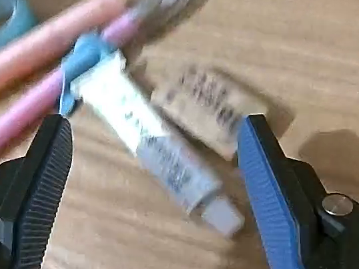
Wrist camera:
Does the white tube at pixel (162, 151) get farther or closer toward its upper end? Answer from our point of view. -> Farther.
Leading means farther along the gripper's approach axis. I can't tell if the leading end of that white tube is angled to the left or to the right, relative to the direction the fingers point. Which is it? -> To the left.
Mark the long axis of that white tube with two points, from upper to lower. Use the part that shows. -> (90, 67) and (236, 231)
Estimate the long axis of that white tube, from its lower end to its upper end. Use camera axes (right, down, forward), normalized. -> (-0.61, -0.65, 0.44)
